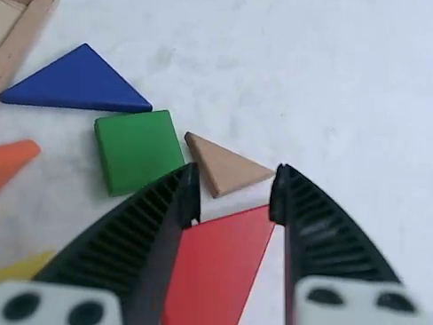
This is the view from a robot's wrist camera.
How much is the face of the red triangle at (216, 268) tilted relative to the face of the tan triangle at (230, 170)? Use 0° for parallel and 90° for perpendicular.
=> 7°
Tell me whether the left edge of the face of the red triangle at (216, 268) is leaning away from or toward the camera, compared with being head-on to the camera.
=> toward the camera
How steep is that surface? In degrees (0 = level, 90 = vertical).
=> 3°
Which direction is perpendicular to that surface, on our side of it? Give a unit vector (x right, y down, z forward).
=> (0.30, -0.31, -0.90)
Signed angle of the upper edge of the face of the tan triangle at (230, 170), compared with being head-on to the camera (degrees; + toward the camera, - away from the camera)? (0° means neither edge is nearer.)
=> -13
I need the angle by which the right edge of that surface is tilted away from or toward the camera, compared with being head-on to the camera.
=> away from the camera by 25°
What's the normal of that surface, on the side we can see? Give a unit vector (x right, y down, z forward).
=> (0.38, -0.21, -0.90)
